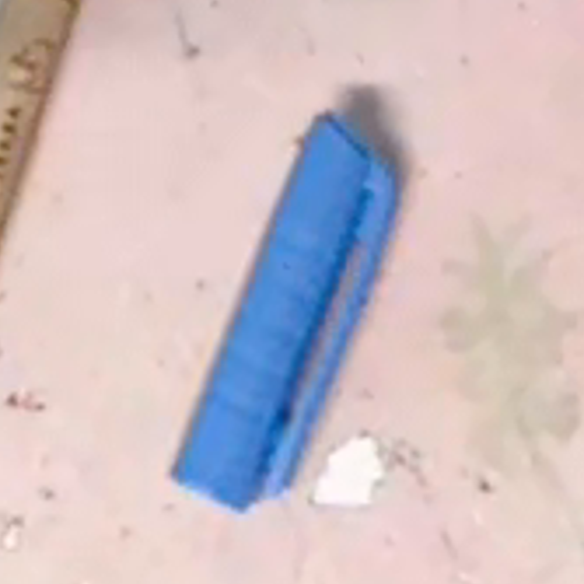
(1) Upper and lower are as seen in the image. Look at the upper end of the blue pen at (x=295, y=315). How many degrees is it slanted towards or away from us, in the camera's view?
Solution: Away from us by 3°.
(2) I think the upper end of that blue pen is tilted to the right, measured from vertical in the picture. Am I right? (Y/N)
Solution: Y
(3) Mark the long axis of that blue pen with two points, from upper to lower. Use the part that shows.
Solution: (x=367, y=127) and (x=222, y=507)
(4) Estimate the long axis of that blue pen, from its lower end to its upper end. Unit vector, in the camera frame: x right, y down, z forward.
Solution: x=0.38, y=-0.92, z=0.06
